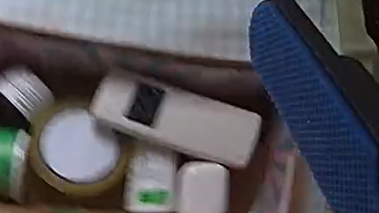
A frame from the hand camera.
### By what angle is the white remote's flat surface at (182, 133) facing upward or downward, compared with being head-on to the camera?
4° up

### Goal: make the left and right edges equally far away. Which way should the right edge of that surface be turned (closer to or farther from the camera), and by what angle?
Turn it 10° closer to the camera

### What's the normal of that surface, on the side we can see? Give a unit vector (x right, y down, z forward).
[0.19, -0.13, -0.97]

